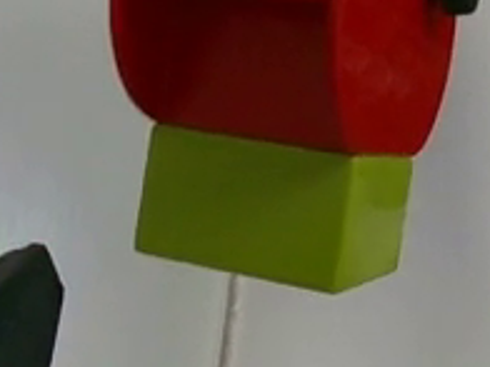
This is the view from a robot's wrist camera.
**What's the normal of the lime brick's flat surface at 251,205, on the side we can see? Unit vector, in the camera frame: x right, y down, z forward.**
(-0.27, 0.10, -0.96)

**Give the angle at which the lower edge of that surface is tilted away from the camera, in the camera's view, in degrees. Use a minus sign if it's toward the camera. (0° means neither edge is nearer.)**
7

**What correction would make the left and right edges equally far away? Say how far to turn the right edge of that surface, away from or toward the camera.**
Turn it 15 degrees away from the camera.

